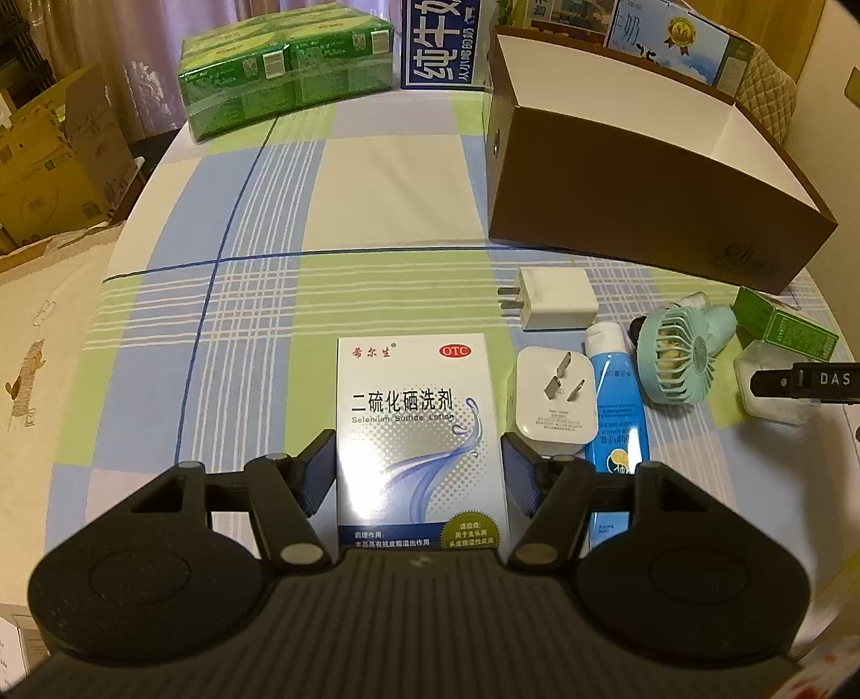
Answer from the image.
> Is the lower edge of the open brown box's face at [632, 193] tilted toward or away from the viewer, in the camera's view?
Away.
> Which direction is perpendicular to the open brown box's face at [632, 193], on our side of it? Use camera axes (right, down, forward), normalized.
(-0.08, 0.87, -0.49)
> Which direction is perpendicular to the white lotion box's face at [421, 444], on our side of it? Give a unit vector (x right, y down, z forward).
(0.07, -0.46, -0.88)
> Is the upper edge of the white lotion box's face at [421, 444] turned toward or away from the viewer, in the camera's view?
Away.
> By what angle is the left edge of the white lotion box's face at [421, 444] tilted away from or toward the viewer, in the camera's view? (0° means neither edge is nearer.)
Toward by 3 degrees.
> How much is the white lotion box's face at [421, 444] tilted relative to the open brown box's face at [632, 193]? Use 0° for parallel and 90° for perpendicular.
88 degrees.
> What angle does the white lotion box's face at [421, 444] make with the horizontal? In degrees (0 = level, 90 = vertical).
3 degrees.
